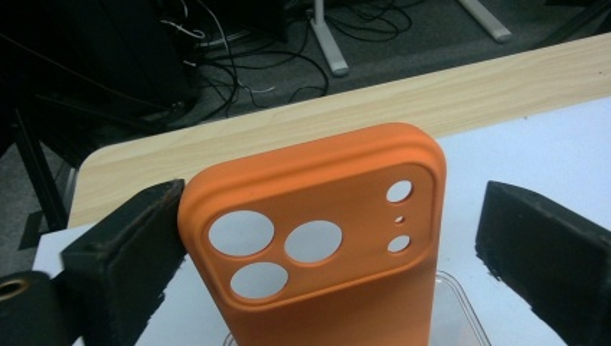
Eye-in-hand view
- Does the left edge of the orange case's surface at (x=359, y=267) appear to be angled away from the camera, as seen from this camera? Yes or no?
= No.
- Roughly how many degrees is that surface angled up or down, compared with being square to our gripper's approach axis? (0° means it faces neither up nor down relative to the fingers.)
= Down by 12°.
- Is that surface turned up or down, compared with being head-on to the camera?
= Down.
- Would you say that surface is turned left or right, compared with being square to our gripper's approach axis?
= Right.
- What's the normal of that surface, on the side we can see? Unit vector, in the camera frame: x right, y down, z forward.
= (0.18, 0.50, -0.85)
